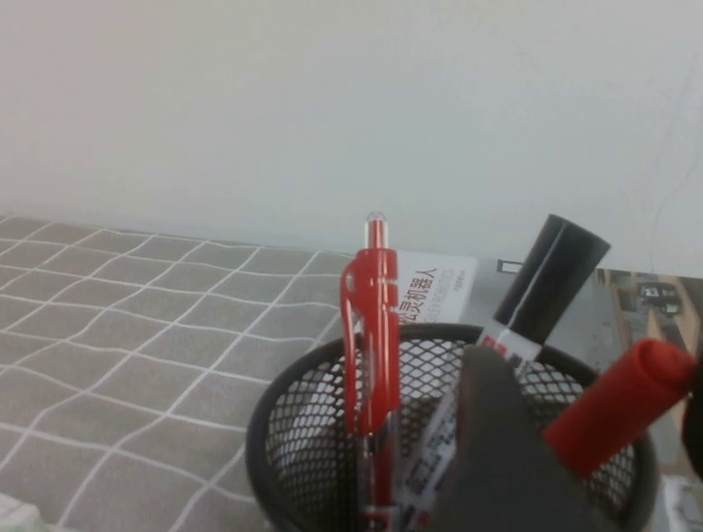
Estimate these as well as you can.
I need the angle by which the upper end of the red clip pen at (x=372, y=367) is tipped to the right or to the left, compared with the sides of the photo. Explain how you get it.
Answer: Ends: upper (x=367, y=215); lower (x=377, y=531)
Result: 2 deg left
